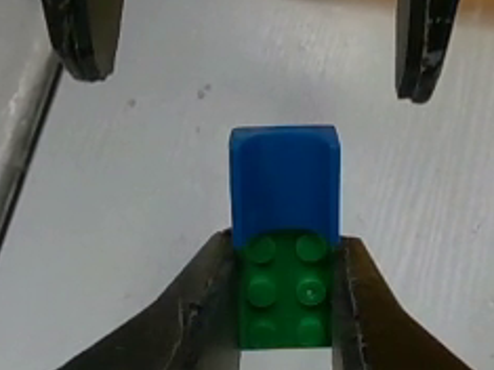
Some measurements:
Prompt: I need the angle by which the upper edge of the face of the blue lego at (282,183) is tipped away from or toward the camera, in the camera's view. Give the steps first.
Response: Normal (right, down, forward): (0.03, 0.36, -0.93)
Result: Toward the camera by 21°

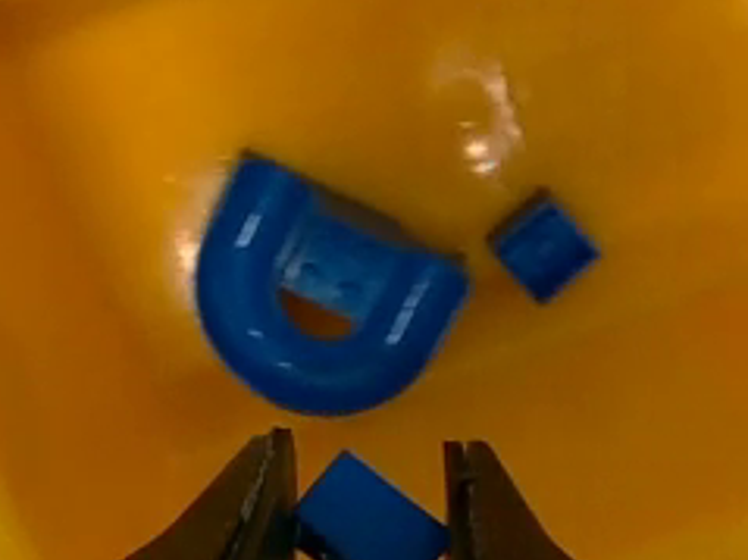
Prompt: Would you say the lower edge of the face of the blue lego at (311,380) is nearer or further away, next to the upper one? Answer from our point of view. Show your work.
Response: Normal (right, down, forward): (-0.14, 0.23, -0.96)
Result: Further away

